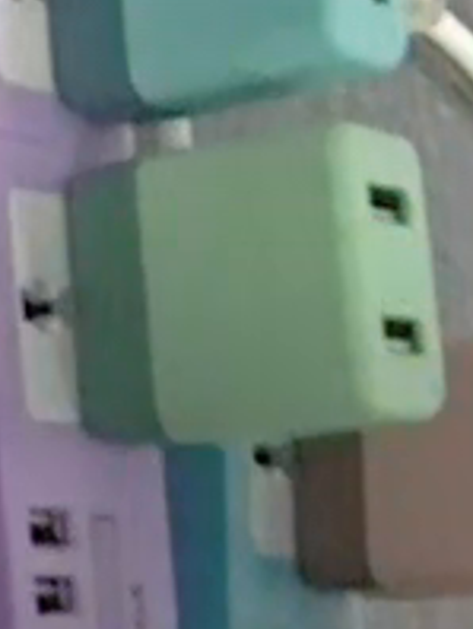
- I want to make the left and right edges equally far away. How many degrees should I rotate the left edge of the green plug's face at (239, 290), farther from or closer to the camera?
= turn it closer to the camera by 28°
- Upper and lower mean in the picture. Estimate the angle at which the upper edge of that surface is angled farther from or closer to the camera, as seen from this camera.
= farther by 2°
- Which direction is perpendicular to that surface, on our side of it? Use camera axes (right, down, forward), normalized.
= x=-0.47, y=-0.03, z=-0.88
